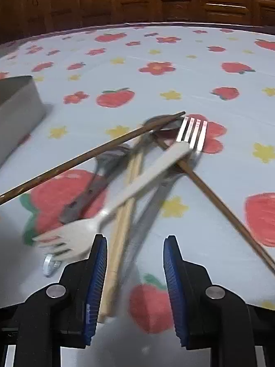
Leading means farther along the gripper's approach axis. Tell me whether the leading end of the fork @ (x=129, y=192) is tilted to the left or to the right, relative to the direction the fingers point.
to the right
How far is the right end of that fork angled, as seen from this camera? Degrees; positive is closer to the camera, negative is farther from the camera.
-22
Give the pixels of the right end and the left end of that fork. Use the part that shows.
(x=208, y=123) and (x=50, y=260)
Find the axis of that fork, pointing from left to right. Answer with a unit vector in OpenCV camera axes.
(0.71, -0.61, 0.35)
